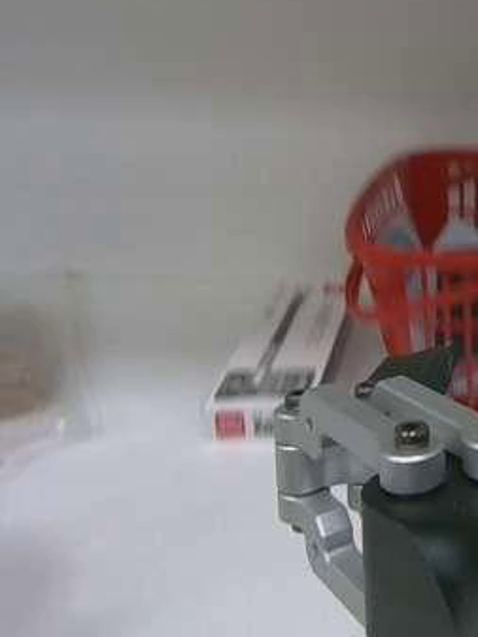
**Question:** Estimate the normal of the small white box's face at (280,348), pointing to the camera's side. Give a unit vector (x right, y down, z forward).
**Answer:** (-0.13, -0.86, -0.49)

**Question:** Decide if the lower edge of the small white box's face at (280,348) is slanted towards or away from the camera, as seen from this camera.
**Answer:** Towards

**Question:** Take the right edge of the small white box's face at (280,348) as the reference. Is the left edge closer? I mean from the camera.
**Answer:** No

